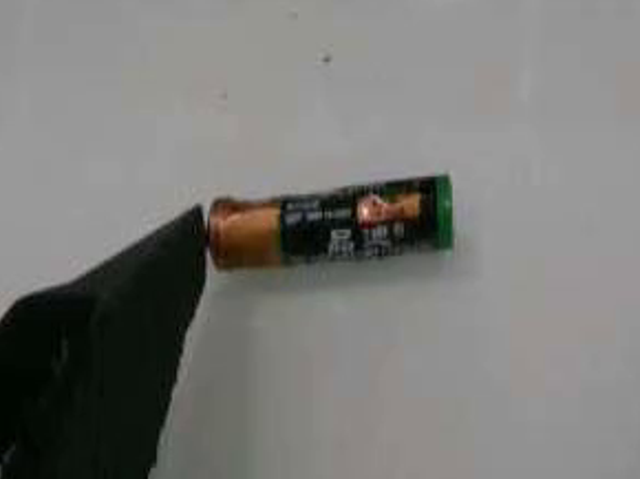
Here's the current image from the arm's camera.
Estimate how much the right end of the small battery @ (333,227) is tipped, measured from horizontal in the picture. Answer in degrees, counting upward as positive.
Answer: 6
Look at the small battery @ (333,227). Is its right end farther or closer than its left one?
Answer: closer
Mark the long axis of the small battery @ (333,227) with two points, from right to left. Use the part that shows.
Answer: (453,213) and (208,241)
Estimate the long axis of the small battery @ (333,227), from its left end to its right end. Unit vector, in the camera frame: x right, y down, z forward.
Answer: x=0.97, y=-0.08, z=-0.24
